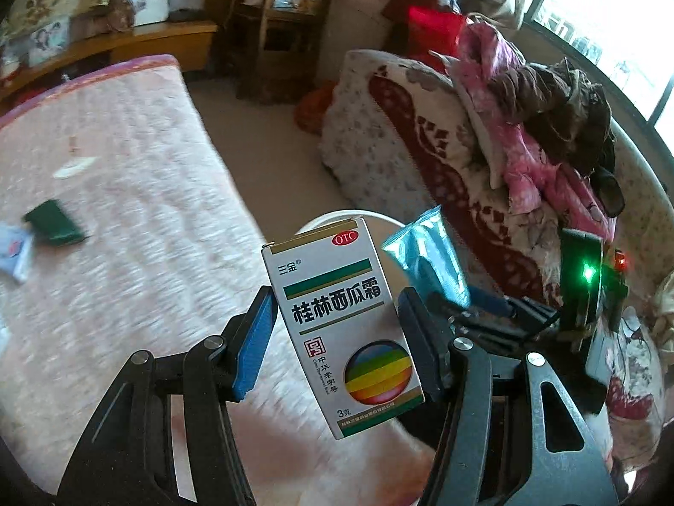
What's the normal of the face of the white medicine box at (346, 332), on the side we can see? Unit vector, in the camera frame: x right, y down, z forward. x=0.13, y=-0.16, z=-0.98
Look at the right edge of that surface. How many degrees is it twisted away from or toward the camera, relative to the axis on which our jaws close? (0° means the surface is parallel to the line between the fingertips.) 7 deg away
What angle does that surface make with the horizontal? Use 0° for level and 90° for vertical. 27 deg
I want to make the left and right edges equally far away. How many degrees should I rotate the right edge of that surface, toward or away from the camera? turn it 10 deg toward the camera
